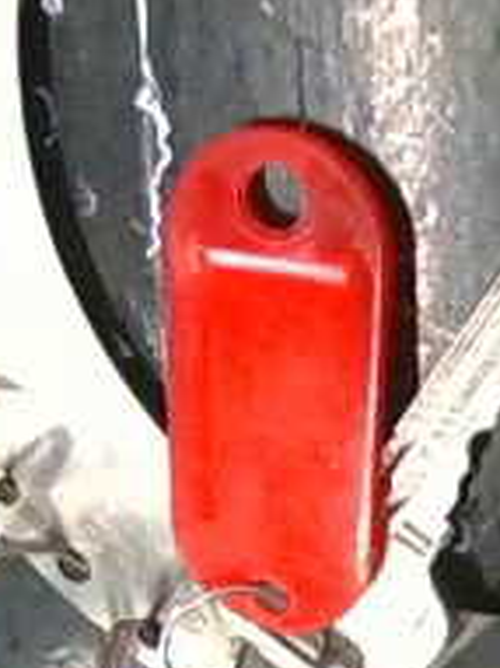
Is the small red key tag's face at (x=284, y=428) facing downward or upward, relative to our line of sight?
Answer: Downward
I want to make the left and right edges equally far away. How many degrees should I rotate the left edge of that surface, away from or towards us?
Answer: Turn it 25 deg towards us
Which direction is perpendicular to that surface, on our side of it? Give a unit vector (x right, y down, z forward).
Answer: x=-0.42, y=0.28, z=-0.86
